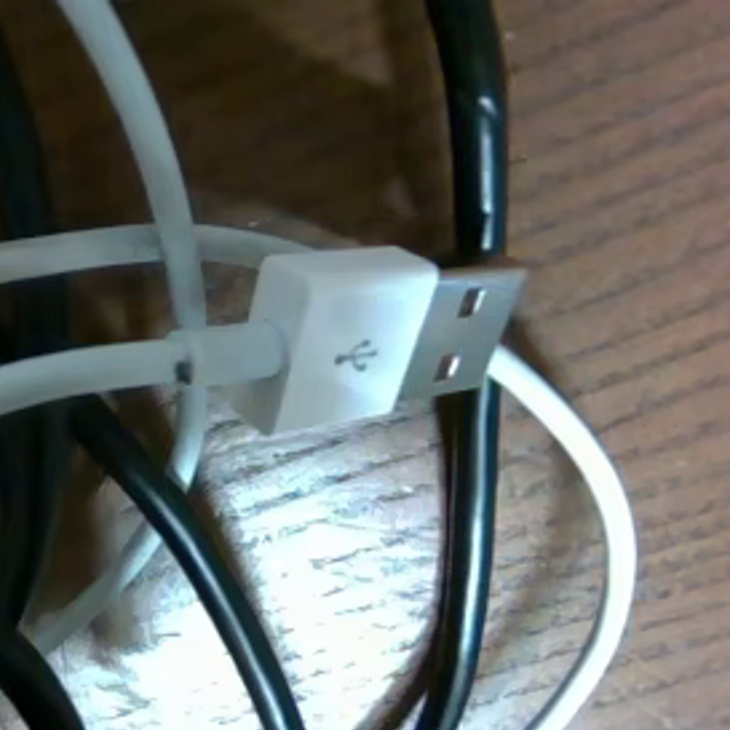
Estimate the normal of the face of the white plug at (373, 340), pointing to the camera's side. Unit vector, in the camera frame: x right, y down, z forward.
[0.65, 0.43, -0.63]
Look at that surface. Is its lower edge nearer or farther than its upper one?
Farther
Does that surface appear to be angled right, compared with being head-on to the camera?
Yep
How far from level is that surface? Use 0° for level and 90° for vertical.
27°
